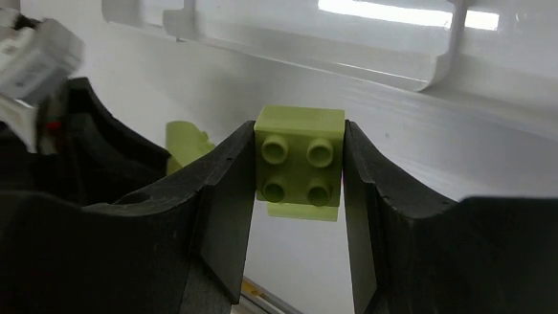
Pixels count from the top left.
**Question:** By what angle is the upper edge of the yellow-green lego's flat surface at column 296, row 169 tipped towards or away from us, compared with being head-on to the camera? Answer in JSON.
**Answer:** {"direction": "towards", "degrees": 27}

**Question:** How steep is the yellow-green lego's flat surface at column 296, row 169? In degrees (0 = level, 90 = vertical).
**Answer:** 28 degrees

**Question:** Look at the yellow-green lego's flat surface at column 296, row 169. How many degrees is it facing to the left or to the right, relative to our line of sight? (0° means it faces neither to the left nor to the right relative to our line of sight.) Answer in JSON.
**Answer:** {"direction": "left", "degrees": 9}

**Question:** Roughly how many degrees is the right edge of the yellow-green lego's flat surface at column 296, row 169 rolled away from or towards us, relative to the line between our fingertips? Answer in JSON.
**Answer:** {"direction": "towards", "degrees": 5}

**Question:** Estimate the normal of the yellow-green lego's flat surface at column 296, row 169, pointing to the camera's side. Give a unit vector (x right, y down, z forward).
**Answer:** (-0.19, 0.41, -0.89)

